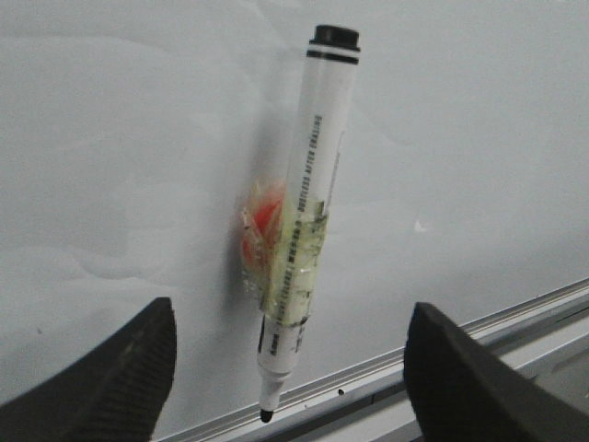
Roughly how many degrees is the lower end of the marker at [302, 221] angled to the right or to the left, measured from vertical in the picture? Left by 11 degrees
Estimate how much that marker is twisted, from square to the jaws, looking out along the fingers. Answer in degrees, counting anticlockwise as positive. -8
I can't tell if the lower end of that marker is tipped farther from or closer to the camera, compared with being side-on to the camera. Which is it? Farther
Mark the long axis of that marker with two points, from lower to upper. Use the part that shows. [265, 422] and [339, 27]
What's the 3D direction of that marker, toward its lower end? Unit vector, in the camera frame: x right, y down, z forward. [-0.17, 0.94, 0.30]
